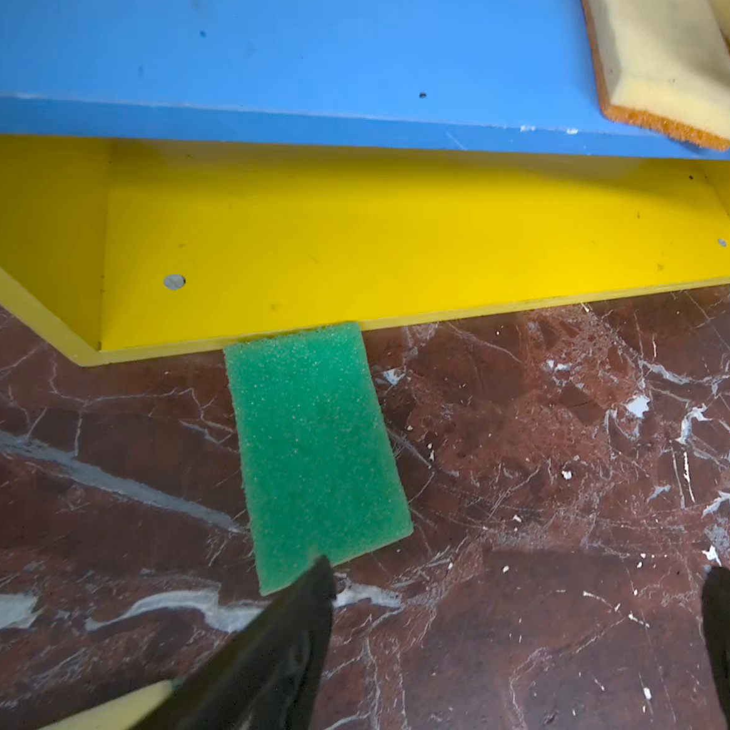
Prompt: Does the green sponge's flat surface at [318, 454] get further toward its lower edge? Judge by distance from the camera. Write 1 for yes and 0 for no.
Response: 0

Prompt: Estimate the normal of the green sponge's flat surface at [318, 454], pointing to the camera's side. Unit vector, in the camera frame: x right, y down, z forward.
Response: x=0.02, y=-0.43, z=-0.90

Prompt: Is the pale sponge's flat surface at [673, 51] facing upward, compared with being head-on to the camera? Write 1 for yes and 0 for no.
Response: 1

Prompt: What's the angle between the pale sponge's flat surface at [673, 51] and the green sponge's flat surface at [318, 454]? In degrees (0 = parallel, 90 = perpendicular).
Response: 3 degrees

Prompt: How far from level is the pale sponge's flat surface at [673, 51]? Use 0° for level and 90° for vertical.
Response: 2 degrees

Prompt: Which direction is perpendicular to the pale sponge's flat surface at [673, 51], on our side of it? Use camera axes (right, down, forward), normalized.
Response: x=-0.03, y=-0.40, z=-0.91

